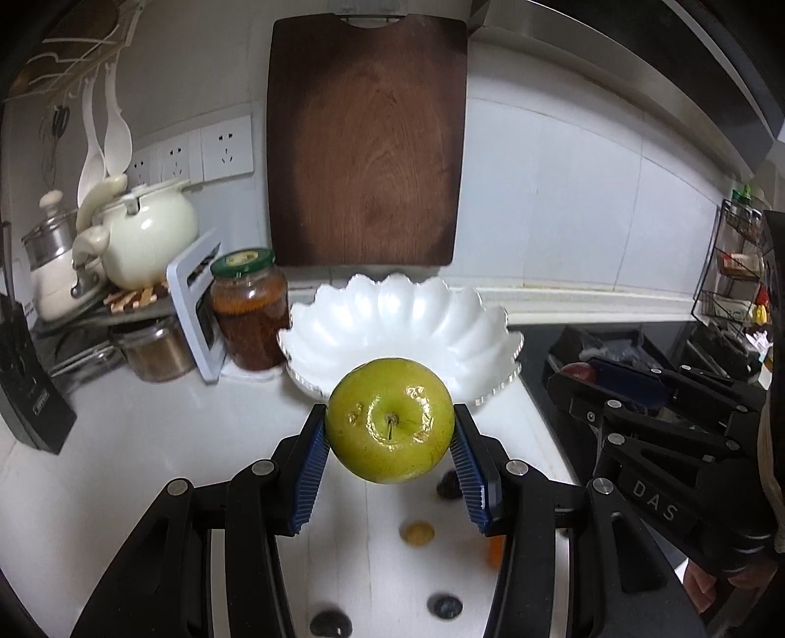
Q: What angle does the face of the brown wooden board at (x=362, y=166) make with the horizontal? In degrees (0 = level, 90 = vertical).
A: 88 degrees
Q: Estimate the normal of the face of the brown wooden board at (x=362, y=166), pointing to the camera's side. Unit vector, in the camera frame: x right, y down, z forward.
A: [0.08, 0.50, -0.86]
